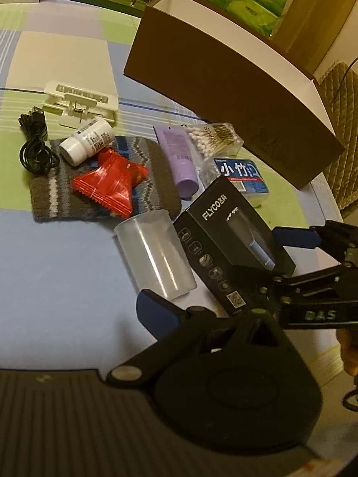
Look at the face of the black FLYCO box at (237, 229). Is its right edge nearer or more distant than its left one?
more distant
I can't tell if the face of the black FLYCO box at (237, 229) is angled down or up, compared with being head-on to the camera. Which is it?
up
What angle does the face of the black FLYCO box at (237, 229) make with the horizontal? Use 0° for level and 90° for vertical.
1 degree
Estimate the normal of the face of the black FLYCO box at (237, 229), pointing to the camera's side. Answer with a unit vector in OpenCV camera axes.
x=0.48, y=-0.40, z=-0.78
